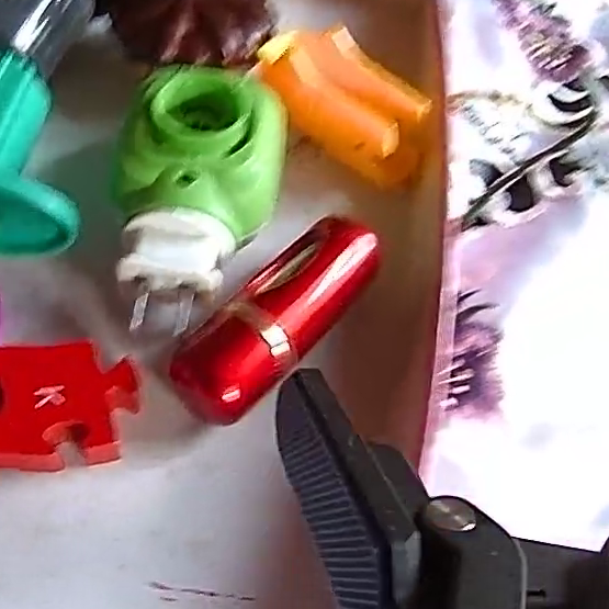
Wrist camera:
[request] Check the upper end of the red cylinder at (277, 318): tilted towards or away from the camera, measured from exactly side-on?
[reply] away
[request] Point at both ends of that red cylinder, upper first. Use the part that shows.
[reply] (365, 224) and (187, 408)
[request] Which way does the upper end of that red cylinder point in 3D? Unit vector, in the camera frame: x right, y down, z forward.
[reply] x=0.60, y=-0.63, z=0.50
